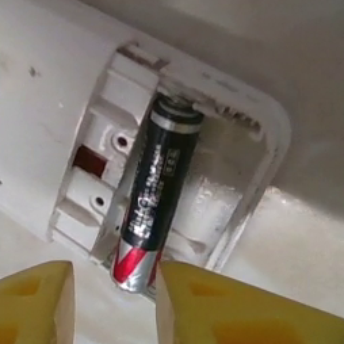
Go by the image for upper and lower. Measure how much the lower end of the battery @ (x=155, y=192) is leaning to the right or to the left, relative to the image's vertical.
17° left
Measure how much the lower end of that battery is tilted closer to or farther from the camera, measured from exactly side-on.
33° farther
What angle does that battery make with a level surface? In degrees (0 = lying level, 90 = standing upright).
1°
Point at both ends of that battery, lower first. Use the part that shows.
(x=126, y=290) and (x=183, y=100)
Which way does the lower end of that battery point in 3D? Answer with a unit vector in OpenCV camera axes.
x=-0.26, y=0.83, z=0.49
